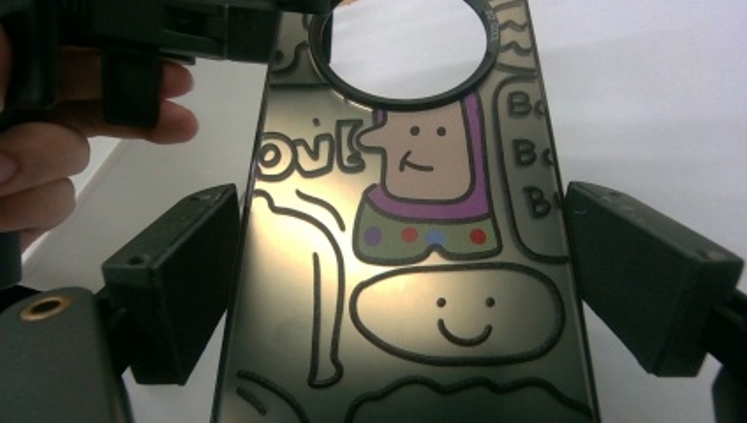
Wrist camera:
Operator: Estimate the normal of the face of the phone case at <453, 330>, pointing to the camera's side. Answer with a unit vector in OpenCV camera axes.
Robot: [-0.01, -0.18, -0.98]
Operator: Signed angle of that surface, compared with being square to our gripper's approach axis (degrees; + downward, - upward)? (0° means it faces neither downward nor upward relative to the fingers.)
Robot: -27
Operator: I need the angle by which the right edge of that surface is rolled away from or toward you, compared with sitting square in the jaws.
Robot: 1° toward me
